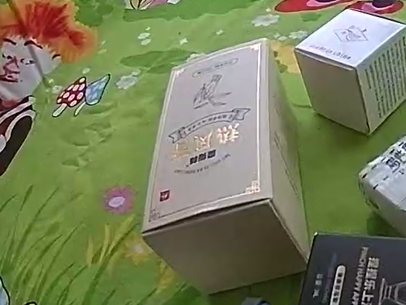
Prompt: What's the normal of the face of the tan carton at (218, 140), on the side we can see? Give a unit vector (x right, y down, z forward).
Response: [-0.43, -0.64, -0.63]

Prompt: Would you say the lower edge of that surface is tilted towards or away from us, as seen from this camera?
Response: Towards

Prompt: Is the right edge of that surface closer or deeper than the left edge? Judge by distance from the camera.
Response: Closer

